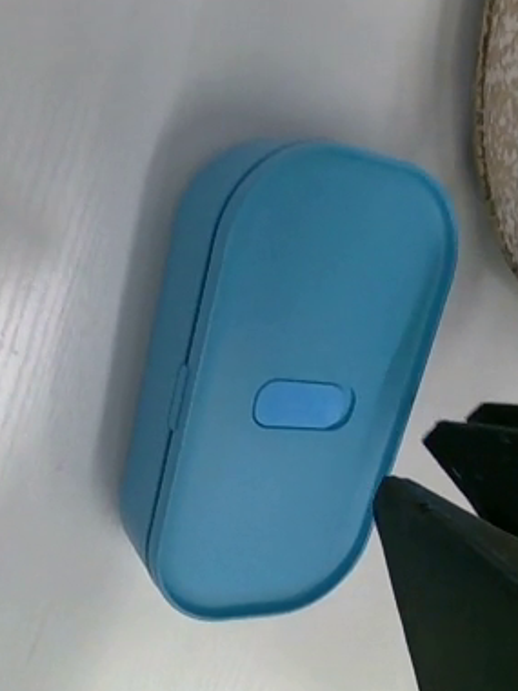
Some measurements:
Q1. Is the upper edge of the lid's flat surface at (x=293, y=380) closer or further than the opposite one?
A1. closer

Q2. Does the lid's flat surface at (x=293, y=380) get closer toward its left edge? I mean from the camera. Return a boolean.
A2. true

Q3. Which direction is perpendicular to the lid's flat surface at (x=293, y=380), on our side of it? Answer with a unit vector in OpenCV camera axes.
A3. x=0.47, y=0.29, z=-0.83

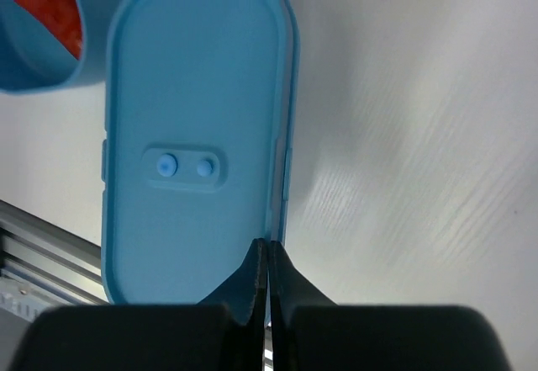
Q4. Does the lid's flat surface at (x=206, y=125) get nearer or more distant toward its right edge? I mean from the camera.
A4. nearer

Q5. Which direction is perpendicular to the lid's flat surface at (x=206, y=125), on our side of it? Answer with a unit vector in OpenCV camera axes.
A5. x=-0.30, y=0.06, z=-0.95

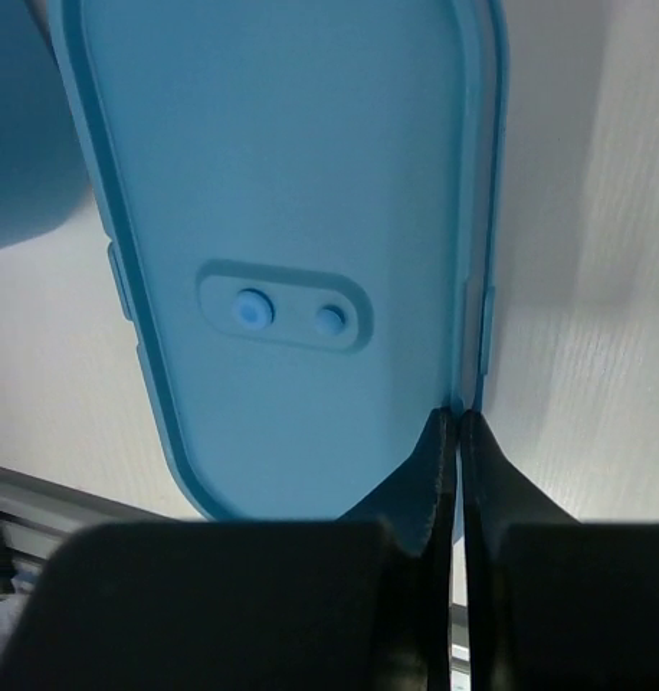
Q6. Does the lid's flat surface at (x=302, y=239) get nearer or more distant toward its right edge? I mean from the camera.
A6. nearer

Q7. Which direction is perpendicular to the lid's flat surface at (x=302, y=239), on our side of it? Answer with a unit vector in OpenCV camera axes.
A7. x=-0.42, y=0.44, z=-0.79

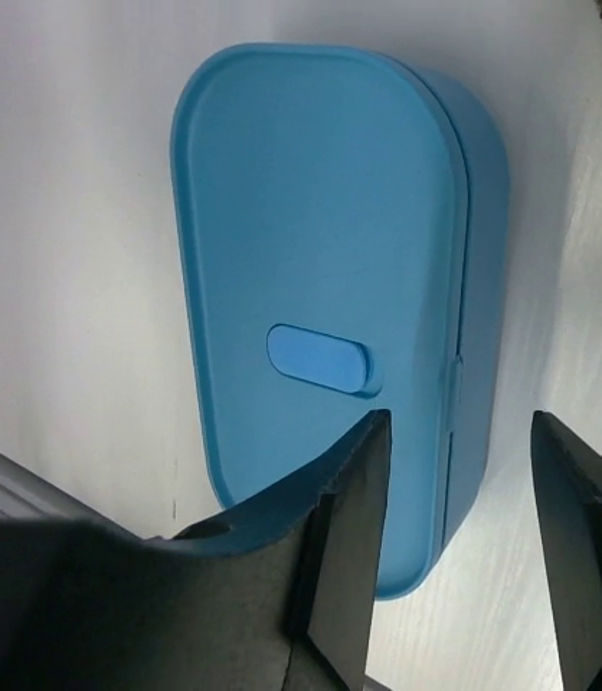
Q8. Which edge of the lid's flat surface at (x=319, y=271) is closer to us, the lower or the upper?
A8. the upper edge

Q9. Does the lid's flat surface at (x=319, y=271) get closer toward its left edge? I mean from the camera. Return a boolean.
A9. false

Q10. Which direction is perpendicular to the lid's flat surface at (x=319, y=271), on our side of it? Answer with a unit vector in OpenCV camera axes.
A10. x=-0.64, y=0.32, z=-0.70

